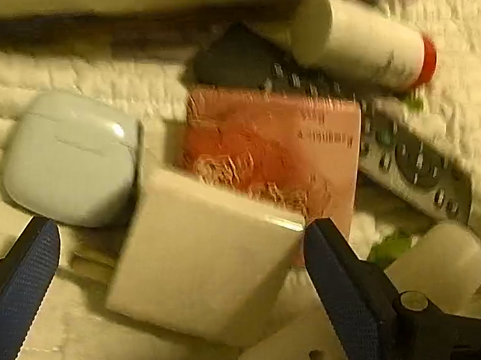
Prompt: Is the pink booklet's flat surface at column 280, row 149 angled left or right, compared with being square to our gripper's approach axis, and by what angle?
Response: 4 degrees right.

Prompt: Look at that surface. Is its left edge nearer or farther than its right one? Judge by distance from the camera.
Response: Nearer.

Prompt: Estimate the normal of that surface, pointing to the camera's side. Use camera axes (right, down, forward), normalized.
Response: [0.23, 0.07, -0.97]

